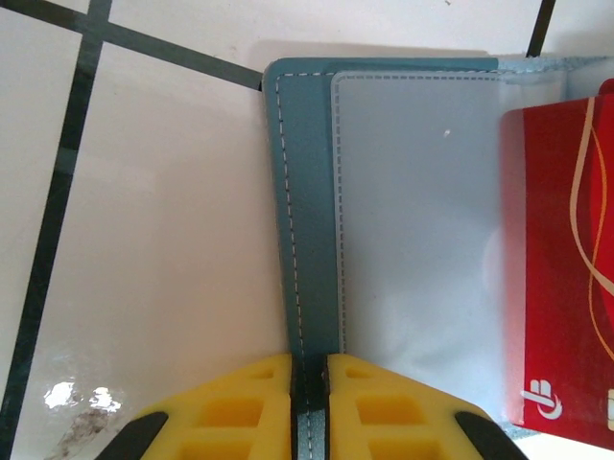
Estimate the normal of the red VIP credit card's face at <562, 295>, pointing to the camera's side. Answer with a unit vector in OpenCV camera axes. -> [-0.78, 0.11, -0.62]
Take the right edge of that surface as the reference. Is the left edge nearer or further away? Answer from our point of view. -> further away
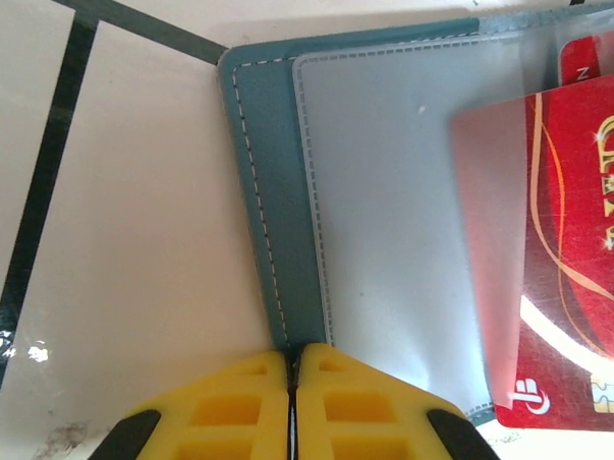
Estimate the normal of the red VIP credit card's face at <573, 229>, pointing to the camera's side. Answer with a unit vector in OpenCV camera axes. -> [-0.32, 0.27, -0.91]
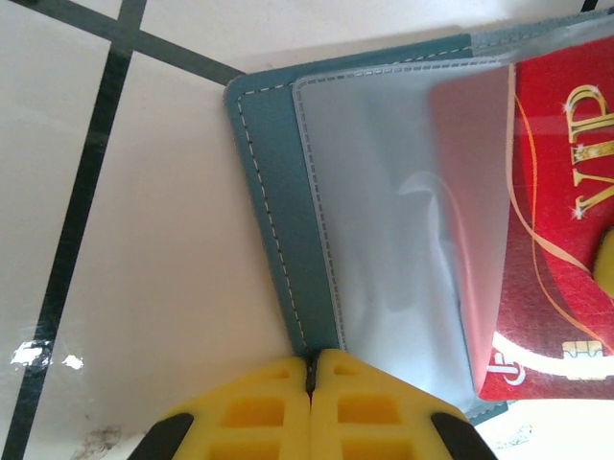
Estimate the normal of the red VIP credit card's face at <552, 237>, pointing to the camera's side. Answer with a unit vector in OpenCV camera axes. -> [-0.14, 0.22, -0.97]
